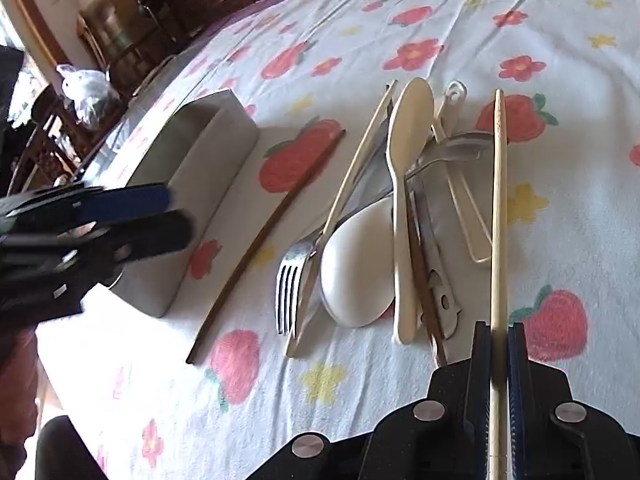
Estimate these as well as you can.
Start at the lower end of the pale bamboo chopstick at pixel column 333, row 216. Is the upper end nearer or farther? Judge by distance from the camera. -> farther
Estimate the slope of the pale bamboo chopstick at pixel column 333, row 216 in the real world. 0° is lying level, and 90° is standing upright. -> 0°
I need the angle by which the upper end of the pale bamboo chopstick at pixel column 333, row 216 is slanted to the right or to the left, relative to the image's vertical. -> 22° to the right
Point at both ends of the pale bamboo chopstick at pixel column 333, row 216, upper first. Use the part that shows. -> column 396, row 81 and column 285, row 356
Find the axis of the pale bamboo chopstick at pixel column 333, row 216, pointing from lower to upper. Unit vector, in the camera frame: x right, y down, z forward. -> x=0.34, y=-0.85, z=0.40
